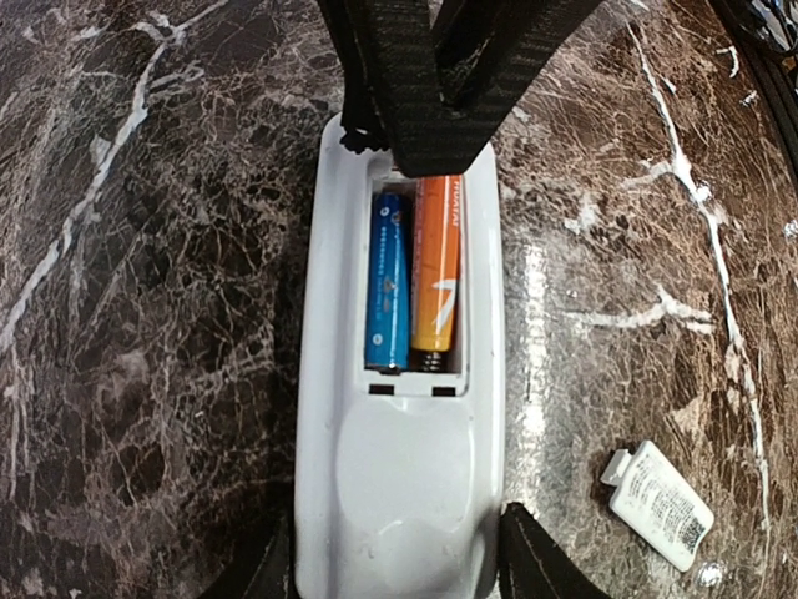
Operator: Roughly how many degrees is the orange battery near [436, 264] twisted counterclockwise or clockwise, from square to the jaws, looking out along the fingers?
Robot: clockwise by 6°
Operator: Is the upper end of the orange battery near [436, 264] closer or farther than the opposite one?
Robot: farther
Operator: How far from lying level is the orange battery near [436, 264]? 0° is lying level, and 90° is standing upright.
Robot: 8°
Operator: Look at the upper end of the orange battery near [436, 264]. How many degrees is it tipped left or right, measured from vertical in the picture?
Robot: right by 3°
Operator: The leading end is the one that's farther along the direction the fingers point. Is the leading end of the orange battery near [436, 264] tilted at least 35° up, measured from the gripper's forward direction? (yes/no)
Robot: yes
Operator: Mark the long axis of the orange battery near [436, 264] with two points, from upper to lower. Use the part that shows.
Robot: [440, 175] and [431, 354]
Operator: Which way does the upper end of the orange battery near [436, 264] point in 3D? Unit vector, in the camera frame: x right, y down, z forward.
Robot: x=0.07, y=-0.99, z=0.14
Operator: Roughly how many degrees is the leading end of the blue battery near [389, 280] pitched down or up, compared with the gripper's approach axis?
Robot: up by 52°
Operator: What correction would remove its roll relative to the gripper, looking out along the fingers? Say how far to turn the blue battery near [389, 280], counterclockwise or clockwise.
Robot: turn it counterclockwise by 1°
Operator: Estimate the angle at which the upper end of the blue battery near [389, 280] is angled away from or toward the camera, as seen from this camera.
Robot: away from the camera by 18°
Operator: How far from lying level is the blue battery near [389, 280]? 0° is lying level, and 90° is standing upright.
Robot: 1°
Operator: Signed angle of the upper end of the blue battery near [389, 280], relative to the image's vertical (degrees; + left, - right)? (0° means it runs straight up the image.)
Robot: 0
